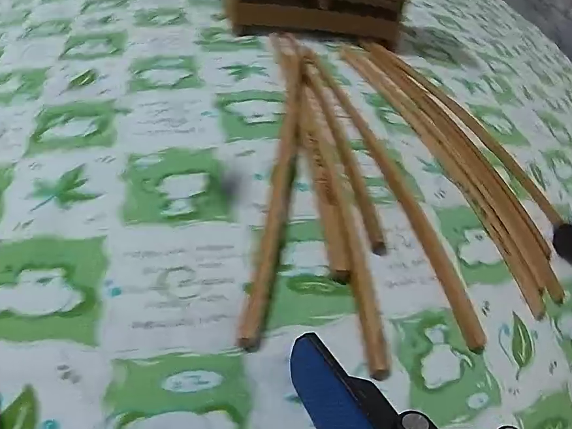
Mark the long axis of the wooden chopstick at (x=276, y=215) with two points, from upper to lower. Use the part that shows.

(x=295, y=78) and (x=246, y=349)

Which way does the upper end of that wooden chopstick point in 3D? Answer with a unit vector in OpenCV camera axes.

[0.12, -0.71, 0.69]

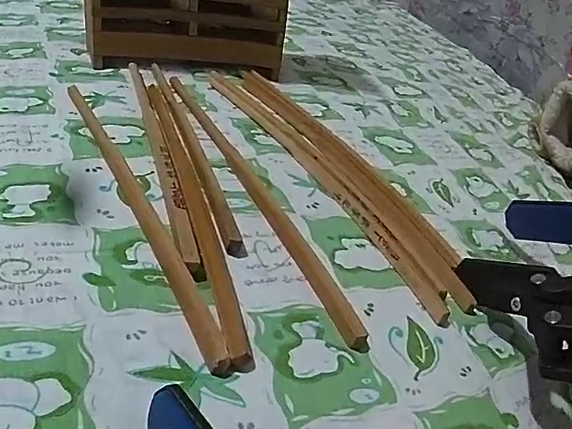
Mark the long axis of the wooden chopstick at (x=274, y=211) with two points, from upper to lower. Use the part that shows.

(x=169, y=82) and (x=361, y=352)

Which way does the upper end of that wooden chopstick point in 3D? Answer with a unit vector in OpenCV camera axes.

[-0.45, -0.56, 0.69]

